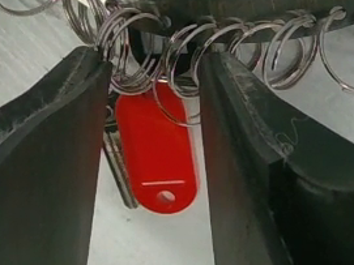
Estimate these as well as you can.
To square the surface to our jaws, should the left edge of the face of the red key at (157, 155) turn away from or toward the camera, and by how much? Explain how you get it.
Normal (right, down, forward): [-0.09, 0.56, -0.82]
Line between the fingertips: [1.00, 0.00, 0.03]
Result: turn it toward the camera by 7°

